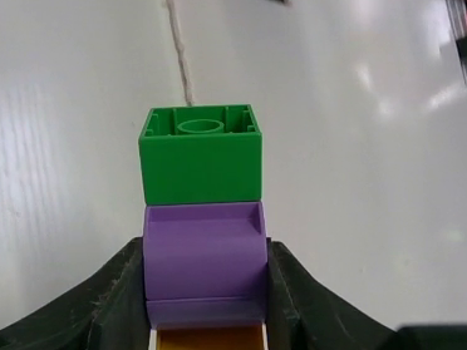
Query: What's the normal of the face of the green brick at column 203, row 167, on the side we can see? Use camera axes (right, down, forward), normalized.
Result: x=0.04, y=0.44, z=-0.90
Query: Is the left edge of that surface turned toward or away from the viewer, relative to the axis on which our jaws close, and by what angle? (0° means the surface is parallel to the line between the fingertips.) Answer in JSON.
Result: {"direction": "toward", "degrees": 2}
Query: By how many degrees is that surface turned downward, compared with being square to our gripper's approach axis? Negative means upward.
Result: -22
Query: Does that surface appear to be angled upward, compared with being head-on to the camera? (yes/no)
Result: No
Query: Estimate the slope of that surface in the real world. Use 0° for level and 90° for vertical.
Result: 55 degrees
